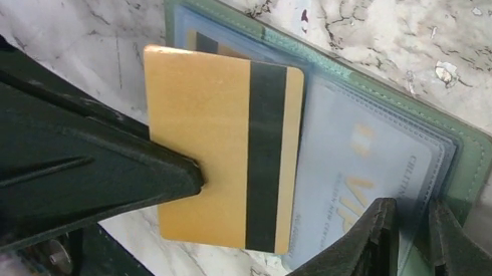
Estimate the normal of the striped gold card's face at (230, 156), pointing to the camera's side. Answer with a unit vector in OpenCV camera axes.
[-0.27, 0.39, -0.88]

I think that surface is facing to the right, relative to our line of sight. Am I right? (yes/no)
no

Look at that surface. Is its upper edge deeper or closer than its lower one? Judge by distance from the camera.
closer

